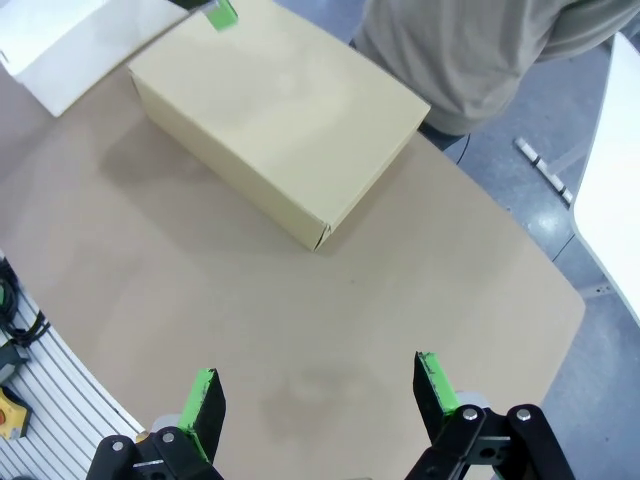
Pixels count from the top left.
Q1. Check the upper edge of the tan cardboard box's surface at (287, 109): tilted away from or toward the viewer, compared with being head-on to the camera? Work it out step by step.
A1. Normal (right, down, forward): (0.14, -0.23, -0.96)
Result: away from the viewer

